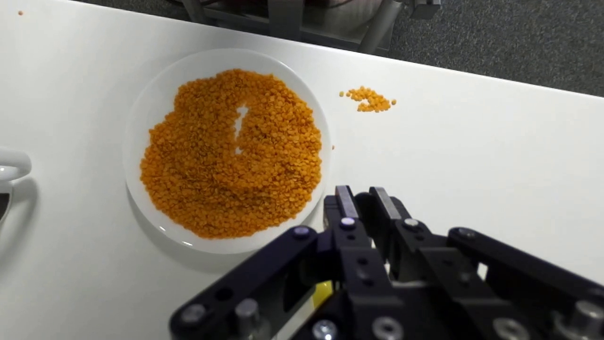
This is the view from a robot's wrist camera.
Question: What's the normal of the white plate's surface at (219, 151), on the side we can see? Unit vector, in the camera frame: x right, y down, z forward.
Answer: x=-0.07, y=-0.17, z=-0.98

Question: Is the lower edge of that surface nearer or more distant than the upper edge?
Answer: nearer

